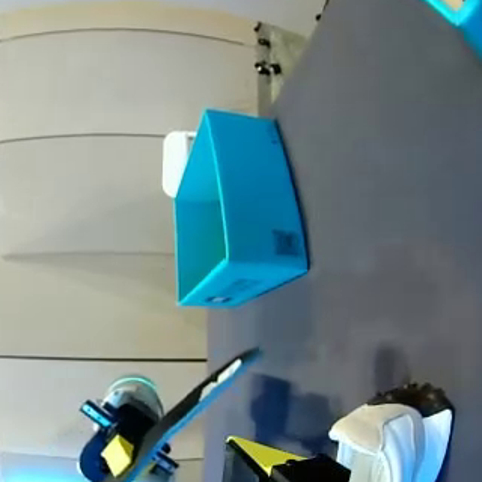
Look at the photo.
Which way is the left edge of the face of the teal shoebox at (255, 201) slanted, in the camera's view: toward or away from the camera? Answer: toward
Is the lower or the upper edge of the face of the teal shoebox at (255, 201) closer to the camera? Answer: lower
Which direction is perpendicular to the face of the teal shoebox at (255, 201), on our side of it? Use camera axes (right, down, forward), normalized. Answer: (0.39, -0.36, -0.85)
